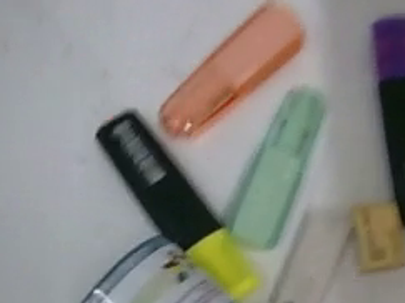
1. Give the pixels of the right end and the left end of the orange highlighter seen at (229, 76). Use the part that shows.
(297, 19) and (165, 129)
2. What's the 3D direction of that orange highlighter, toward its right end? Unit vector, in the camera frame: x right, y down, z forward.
[0.76, -0.61, 0.23]
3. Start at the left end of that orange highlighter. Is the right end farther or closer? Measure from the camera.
Farther
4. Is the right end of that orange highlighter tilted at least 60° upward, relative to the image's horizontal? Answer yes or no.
No
